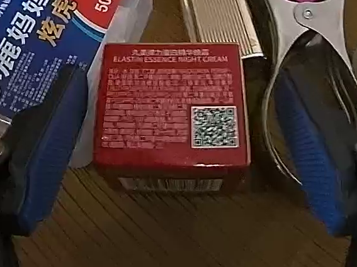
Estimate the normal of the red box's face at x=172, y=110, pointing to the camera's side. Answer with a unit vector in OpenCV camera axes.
x=-0.05, y=-0.25, z=-0.97
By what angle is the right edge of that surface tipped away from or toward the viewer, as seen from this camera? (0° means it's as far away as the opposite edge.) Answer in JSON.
{"direction": "toward", "degrees": 4}
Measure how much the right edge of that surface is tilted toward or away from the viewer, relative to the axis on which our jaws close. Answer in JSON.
{"direction": "toward", "degrees": 2}
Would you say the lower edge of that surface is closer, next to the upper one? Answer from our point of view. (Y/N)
Y
